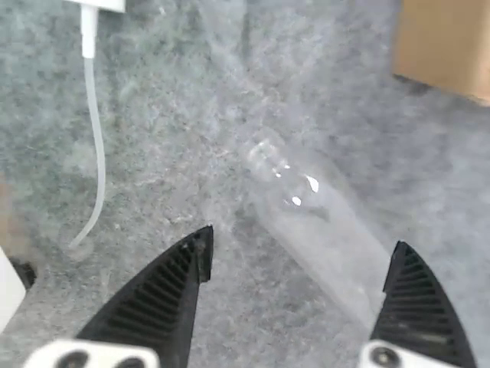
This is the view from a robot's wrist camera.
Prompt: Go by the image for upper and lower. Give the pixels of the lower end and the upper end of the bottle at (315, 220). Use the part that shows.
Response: (384, 319) and (255, 133)

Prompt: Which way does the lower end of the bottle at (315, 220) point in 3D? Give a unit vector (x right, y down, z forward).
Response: [0.56, 0.74, 0.37]

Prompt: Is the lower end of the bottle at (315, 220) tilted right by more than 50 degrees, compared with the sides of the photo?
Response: No

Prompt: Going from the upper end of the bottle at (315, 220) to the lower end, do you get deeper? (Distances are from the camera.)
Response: Yes

